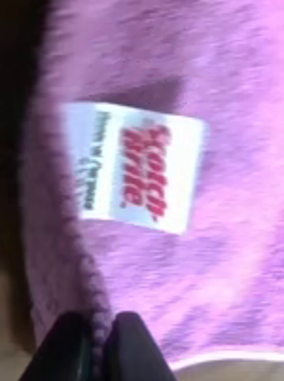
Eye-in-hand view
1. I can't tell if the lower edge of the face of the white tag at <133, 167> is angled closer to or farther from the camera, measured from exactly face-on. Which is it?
farther
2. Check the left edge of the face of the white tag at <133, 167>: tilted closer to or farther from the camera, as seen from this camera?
closer
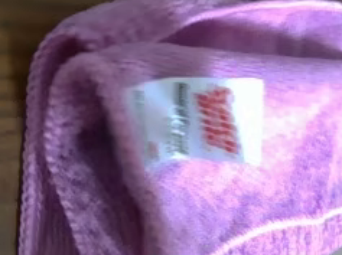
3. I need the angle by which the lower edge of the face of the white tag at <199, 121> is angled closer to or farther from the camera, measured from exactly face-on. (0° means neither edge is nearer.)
farther by 12°
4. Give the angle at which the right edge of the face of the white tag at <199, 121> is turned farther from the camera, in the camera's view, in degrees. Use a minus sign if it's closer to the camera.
8
